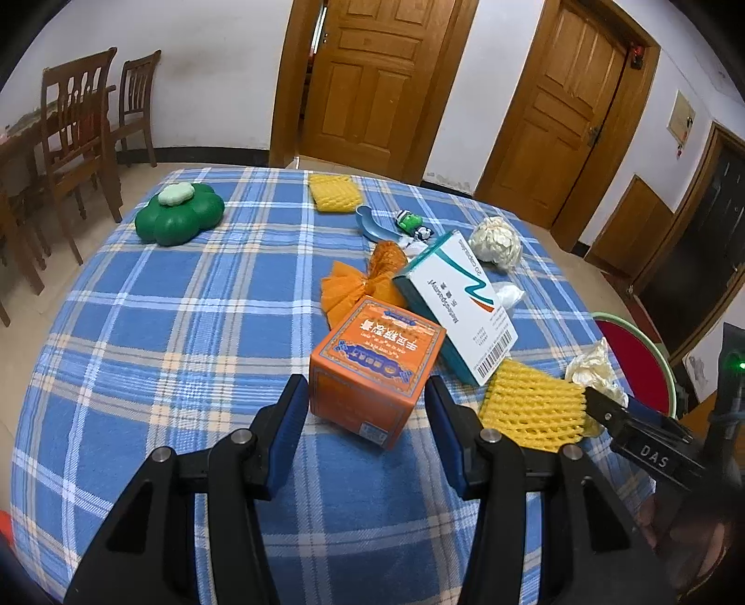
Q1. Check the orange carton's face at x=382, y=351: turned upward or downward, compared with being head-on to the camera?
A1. Up.

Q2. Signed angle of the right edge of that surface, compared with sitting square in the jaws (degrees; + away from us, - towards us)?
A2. 6

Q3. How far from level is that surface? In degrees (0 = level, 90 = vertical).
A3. 6°.

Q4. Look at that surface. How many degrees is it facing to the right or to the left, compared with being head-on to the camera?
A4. Right by 11°.

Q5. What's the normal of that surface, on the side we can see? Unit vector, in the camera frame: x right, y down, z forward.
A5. (0.13, -0.73, -0.67)

